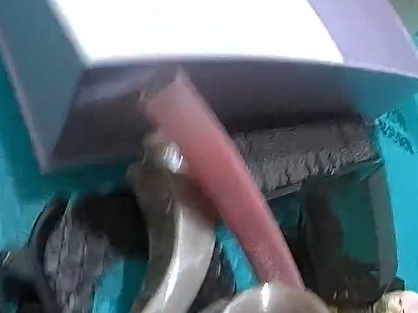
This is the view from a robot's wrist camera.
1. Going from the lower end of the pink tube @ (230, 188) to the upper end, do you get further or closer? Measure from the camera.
Closer
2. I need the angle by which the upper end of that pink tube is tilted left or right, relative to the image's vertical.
Left by 32 degrees
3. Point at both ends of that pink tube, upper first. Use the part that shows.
(158, 87) and (289, 296)
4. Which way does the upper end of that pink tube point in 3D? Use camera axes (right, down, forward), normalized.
(-0.52, -0.76, -0.39)
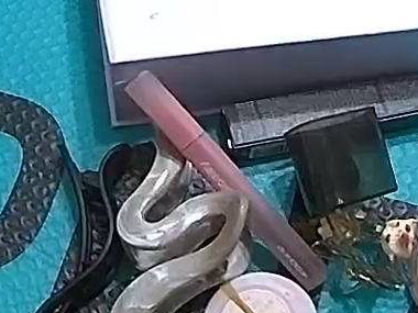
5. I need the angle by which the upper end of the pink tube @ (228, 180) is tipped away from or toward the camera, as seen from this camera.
Toward the camera by 7 degrees
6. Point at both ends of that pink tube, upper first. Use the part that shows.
(134, 77) and (322, 283)
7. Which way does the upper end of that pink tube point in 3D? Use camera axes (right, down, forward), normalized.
(-0.67, -0.74, -0.06)
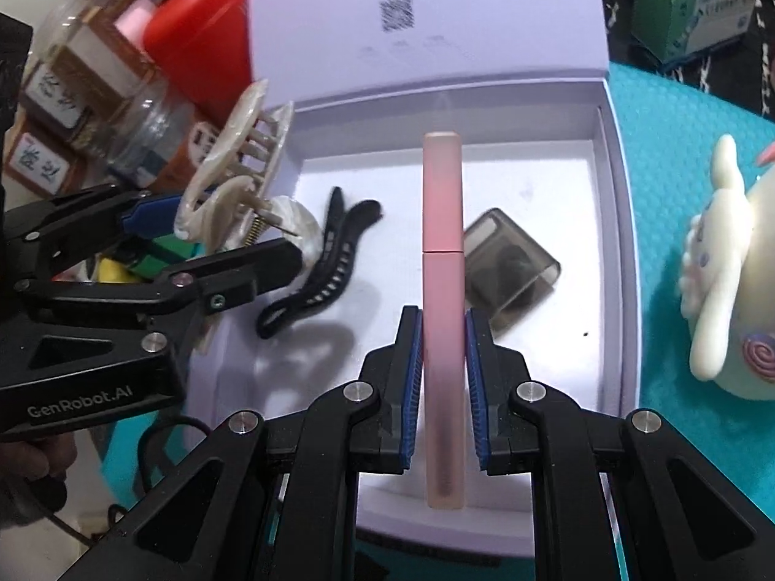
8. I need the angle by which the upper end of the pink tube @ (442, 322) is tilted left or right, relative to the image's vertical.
Left by 1 degree
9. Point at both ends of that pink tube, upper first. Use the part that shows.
(440, 132) and (444, 509)
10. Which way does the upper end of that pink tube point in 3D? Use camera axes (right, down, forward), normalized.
(0.00, -1.00, -0.03)
